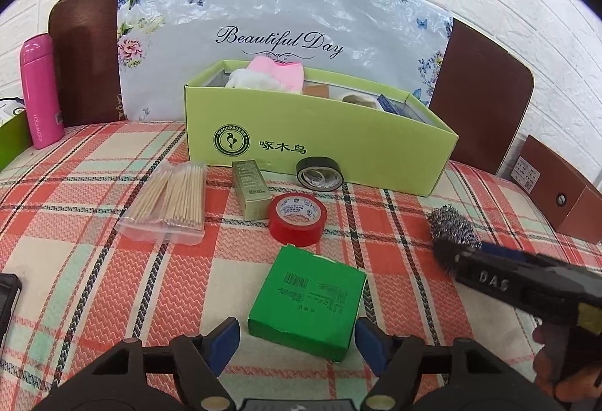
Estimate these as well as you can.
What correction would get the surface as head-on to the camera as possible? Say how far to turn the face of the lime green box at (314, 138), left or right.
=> turn it left by 4 degrees
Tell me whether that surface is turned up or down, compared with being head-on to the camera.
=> down
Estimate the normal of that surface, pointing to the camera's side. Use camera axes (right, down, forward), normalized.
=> (0.02, 0.64, -0.77)
